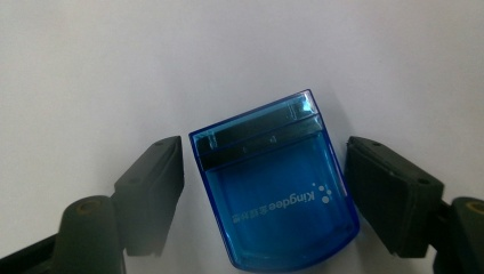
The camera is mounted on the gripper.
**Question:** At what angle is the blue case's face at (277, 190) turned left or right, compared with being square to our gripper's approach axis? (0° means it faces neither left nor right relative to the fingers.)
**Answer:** Left by 8°

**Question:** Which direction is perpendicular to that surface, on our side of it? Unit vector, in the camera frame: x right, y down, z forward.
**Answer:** x=-0.12, y=-0.02, z=-0.99

